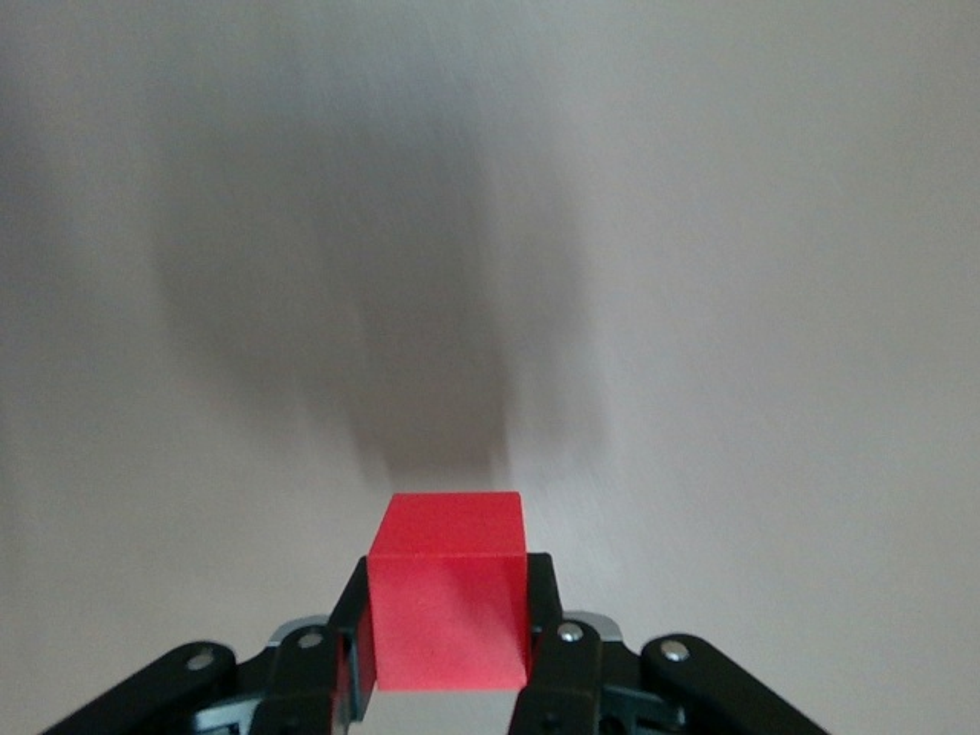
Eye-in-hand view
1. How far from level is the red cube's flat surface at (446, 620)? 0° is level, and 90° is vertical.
5 degrees.
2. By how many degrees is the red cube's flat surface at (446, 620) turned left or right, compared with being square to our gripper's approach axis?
1 degree right.
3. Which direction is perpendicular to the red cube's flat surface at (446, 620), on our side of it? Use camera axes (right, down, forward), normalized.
x=0.03, y=0.02, z=-1.00
